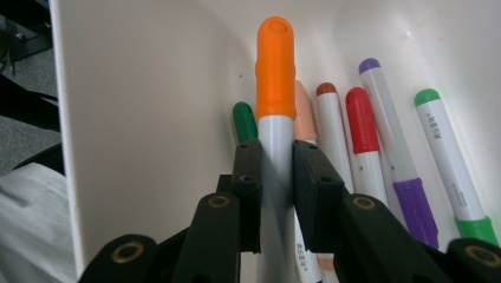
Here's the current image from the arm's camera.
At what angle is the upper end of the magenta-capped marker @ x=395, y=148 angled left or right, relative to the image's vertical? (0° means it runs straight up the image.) 17 degrees left
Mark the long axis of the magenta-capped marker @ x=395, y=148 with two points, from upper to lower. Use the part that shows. x=368, y=58 and x=426, y=247
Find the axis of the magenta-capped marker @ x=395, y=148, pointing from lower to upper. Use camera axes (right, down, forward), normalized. [-0.20, -0.96, 0.18]
